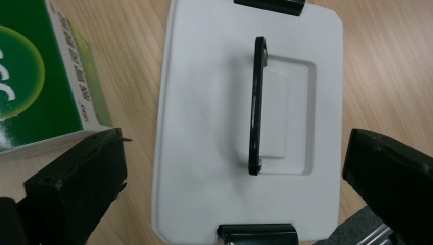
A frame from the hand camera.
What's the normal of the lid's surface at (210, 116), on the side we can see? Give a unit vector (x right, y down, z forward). [0.22, -0.07, -0.97]
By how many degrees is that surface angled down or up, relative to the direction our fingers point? 22 degrees up
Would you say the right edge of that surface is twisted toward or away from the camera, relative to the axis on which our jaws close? away
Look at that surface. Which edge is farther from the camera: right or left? right
